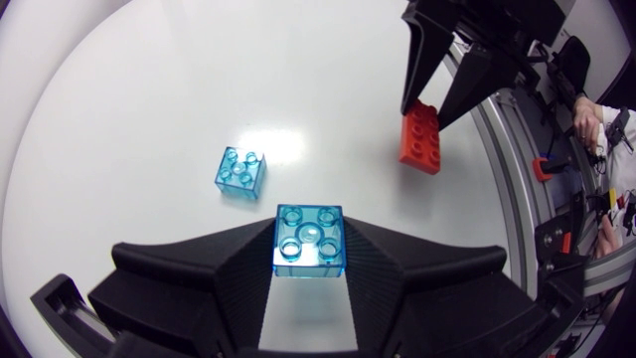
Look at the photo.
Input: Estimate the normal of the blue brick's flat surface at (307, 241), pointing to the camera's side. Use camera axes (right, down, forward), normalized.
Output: (0.07, -0.44, -0.90)
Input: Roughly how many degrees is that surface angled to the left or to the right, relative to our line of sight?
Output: 2 degrees to the right
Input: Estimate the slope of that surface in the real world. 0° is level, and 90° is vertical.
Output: 5 degrees
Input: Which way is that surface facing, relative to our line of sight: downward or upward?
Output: upward
